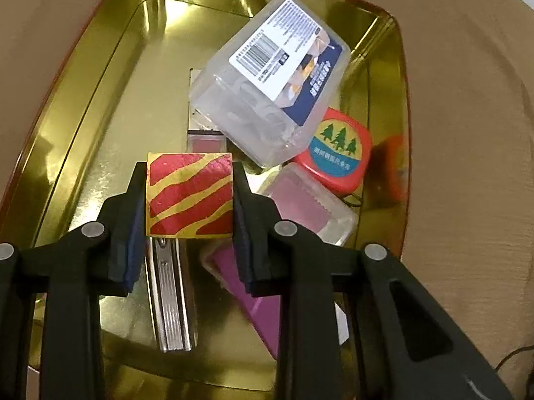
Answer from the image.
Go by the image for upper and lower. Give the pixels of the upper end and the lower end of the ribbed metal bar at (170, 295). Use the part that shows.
(165, 236) and (176, 352)
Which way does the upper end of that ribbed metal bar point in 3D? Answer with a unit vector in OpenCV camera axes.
[-0.15, -0.98, 0.09]
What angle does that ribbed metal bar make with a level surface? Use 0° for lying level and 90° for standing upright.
1°
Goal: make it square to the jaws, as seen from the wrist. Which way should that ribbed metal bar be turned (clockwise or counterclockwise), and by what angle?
turn it clockwise by 7°
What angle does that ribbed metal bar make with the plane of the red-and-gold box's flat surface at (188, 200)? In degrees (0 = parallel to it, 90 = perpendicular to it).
8°
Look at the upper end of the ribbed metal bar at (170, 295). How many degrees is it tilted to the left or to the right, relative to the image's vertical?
to the left by 5°
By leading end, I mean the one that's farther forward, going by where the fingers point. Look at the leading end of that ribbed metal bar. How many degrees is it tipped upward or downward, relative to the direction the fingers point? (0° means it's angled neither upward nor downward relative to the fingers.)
upward by 48°
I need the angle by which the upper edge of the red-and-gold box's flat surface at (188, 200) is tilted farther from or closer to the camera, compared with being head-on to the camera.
closer to the camera by 1°
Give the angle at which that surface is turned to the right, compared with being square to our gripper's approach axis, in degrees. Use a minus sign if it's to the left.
-2
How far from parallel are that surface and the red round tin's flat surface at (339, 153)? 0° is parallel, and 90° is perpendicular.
10°
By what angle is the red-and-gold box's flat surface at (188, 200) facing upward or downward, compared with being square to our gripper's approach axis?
upward by 34°
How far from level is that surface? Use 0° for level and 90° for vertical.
9°
